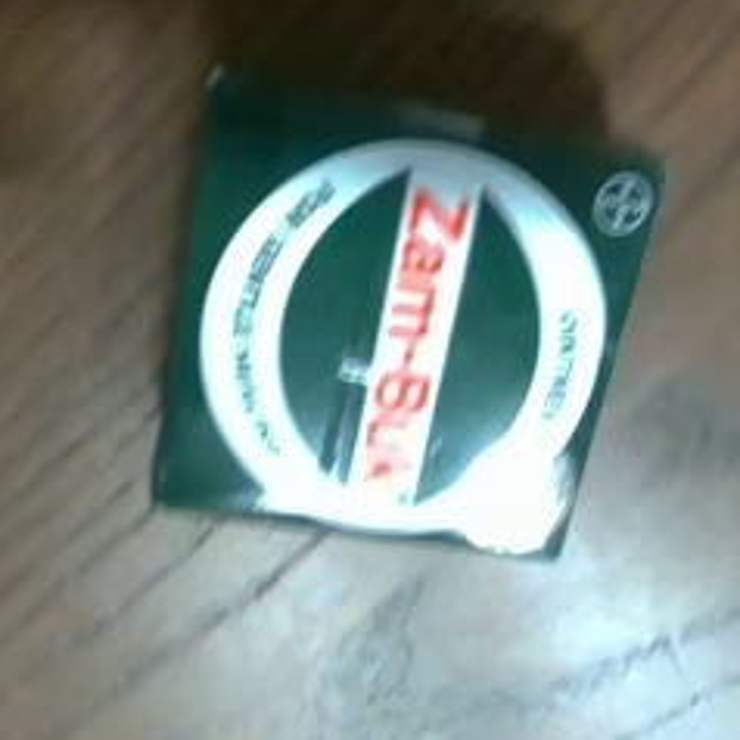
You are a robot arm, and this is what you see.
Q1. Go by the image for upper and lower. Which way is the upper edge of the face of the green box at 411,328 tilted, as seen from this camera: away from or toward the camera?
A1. toward the camera

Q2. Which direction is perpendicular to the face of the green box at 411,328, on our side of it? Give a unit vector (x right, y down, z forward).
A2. (0.08, 0.29, -0.95)

